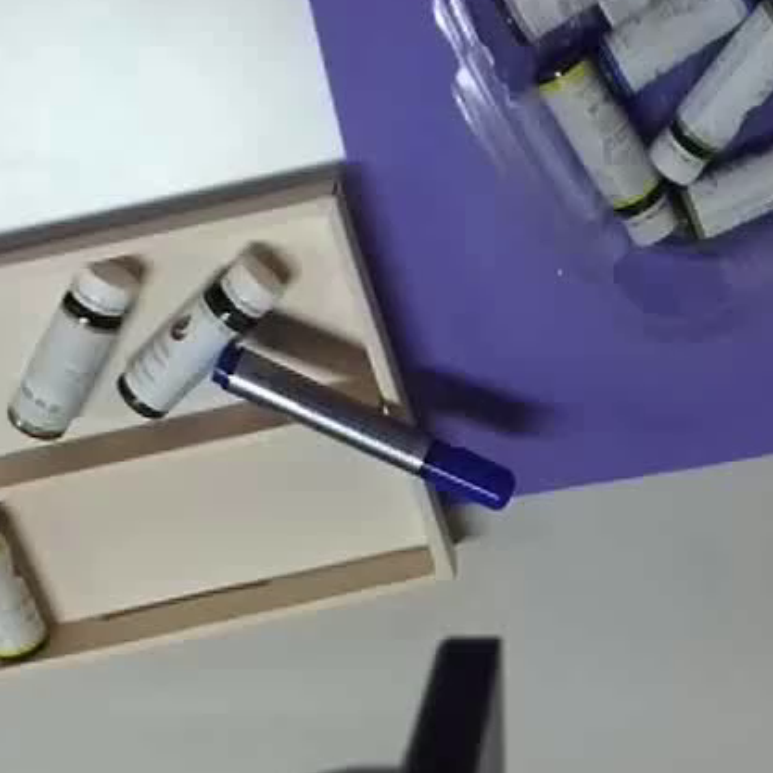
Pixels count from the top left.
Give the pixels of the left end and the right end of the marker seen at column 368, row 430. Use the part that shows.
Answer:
column 218, row 359 and column 511, row 498
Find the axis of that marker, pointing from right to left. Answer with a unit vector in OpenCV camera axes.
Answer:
x=-0.90, y=-0.43, z=-0.05
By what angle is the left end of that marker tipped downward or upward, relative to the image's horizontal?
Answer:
25 deg up
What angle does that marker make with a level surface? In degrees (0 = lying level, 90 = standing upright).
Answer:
7 deg
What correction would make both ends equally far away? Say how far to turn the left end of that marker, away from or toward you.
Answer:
turn it 3 deg away from me
